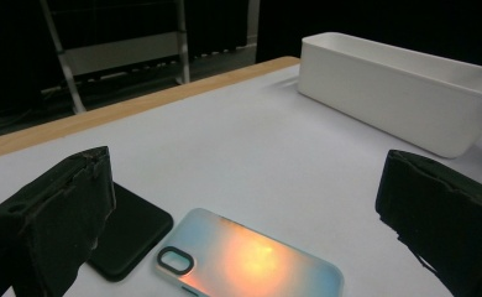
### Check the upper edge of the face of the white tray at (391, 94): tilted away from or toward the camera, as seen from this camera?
Toward the camera.

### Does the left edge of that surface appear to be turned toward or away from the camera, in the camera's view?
Away from the camera.

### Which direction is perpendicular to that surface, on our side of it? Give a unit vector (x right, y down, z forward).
x=-0.77, y=0.41, z=-0.49

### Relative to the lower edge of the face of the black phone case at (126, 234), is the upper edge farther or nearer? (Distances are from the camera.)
Farther.

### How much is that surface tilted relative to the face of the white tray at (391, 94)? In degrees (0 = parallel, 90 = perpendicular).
86 degrees.

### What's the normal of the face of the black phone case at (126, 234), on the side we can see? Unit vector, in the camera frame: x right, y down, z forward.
x=0.05, y=-0.80, z=-0.60

